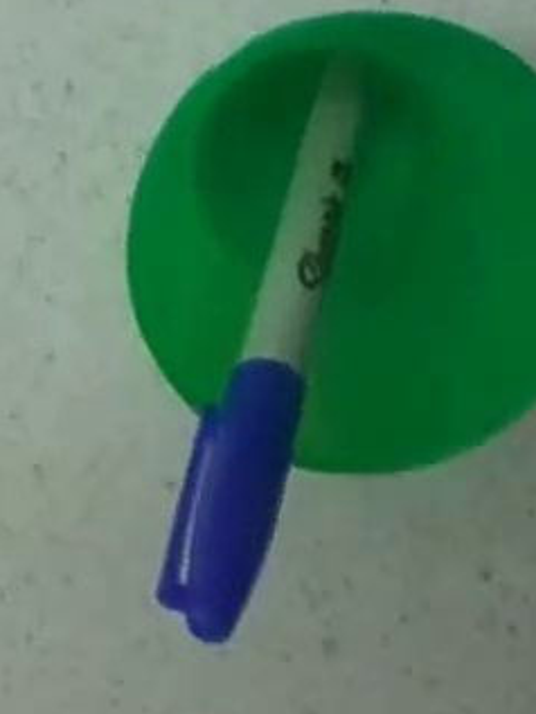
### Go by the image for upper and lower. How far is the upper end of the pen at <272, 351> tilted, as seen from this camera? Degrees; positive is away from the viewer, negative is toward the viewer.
41

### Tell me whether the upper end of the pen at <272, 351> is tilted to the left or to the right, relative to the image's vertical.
Right

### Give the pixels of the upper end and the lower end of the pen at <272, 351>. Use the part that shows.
<355, 61> and <190, 636>

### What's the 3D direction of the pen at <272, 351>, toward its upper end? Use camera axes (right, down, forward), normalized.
(0.21, -0.74, 0.63)

